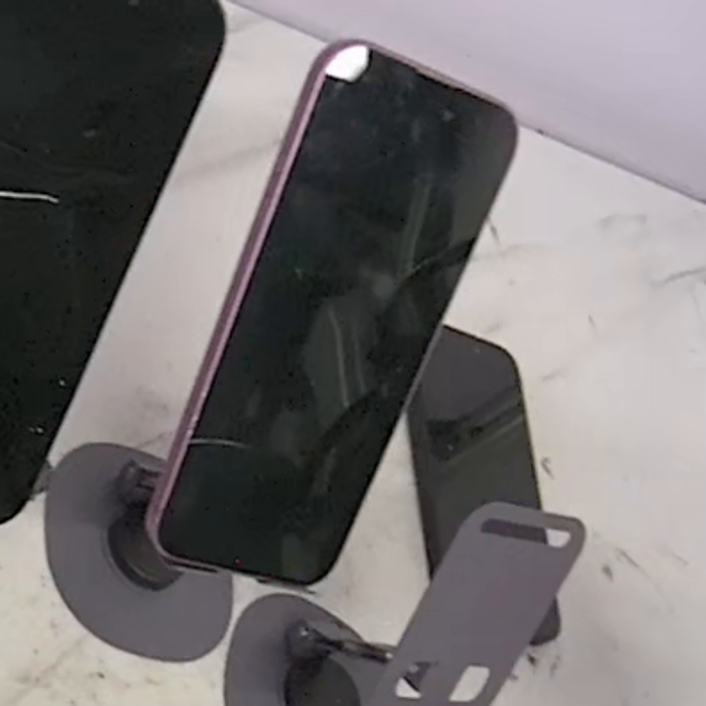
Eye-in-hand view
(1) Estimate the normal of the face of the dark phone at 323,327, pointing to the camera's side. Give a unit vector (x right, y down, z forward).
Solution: [0.49, 0.29, -0.82]
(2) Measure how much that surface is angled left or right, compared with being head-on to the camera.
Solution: Right by 29 deg.
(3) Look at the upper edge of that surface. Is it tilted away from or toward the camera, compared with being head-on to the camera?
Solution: Toward the camera.
